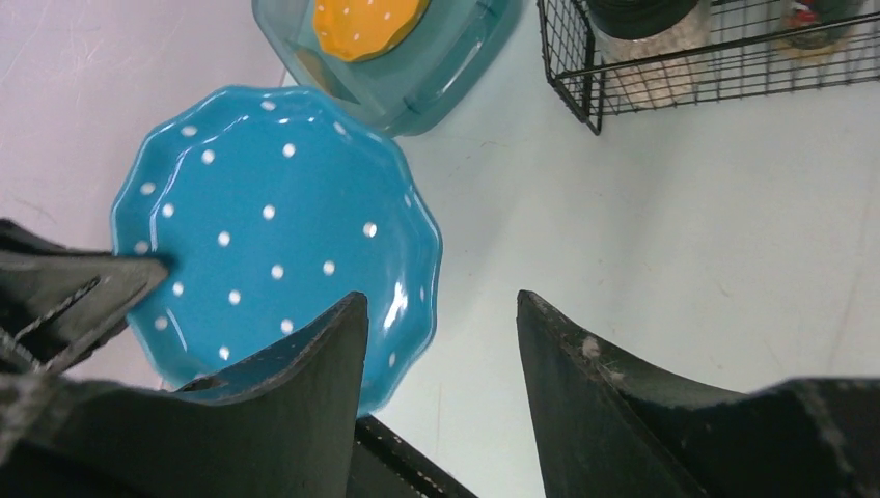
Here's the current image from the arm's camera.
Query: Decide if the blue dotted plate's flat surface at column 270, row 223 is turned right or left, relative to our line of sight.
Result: left
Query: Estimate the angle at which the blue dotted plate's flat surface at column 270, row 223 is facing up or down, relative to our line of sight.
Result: 3 degrees down
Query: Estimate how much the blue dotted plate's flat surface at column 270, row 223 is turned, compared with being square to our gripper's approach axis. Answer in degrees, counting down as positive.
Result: -45
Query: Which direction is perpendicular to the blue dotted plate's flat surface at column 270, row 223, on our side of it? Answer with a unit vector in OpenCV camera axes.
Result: x=-0.18, y=0.10, z=-0.98
